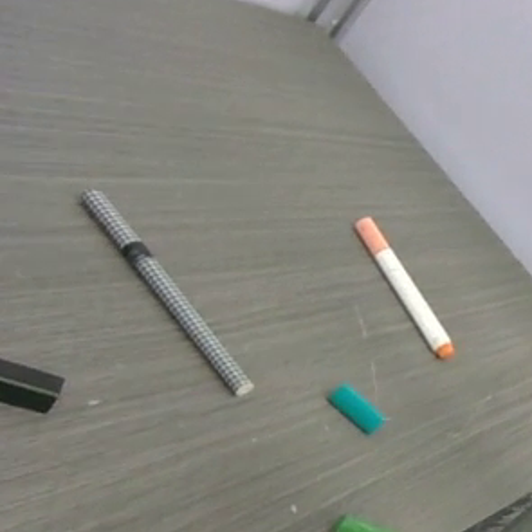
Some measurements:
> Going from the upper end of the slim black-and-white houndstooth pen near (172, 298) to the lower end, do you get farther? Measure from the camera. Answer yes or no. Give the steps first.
Ends: lower (246, 393); upper (86, 191)
Axis, upper to lower (right, down, forward): (0.49, 0.74, -0.46)
Result: No
